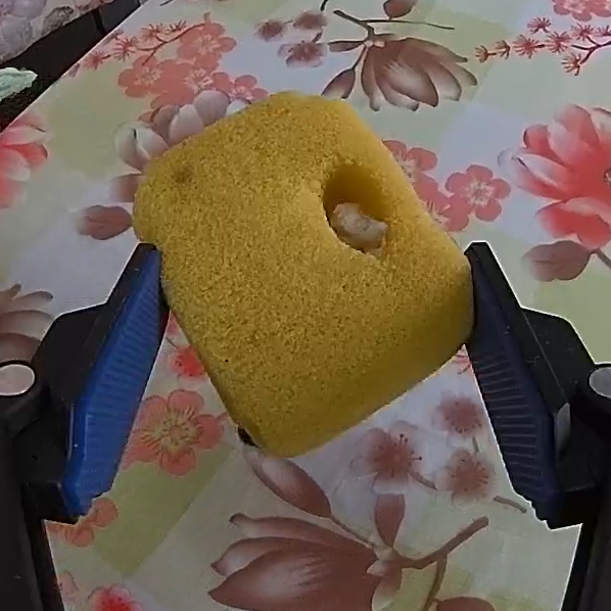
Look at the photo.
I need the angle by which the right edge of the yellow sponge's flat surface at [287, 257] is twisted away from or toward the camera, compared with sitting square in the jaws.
Toward by 5°
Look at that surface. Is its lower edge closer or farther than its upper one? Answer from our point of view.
Closer
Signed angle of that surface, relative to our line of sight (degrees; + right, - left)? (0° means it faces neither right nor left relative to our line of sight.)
-7
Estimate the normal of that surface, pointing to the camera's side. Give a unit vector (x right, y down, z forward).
(-0.10, -0.33, -0.94)
